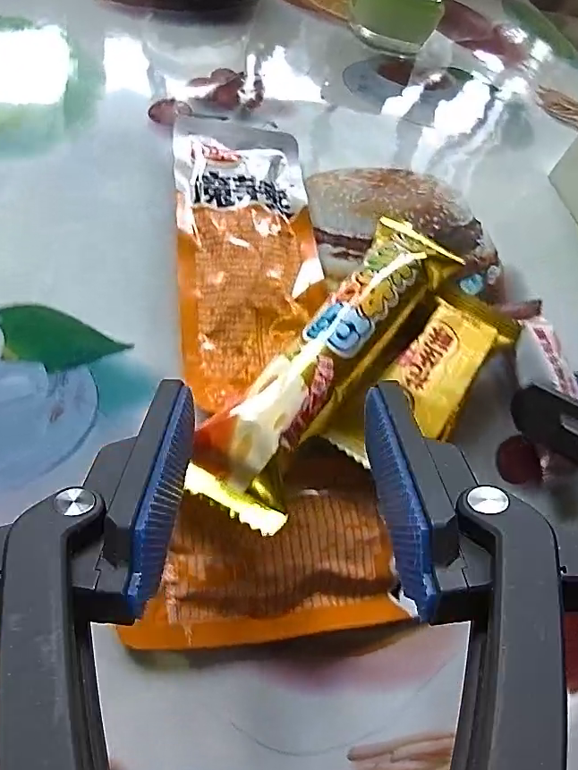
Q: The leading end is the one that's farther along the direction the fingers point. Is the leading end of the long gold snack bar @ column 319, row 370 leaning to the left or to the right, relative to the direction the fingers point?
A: right
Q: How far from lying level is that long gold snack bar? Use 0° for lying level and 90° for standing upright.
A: 3 degrees
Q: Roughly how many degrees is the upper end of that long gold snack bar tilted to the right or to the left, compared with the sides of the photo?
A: 40 degrees right
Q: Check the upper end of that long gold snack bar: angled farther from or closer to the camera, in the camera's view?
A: farther
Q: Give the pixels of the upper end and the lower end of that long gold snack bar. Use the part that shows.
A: column 429, row 233 and column 203, row 502
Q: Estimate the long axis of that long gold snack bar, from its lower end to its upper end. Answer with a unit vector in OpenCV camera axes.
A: x=0.59, y=-0.69, z=0.42
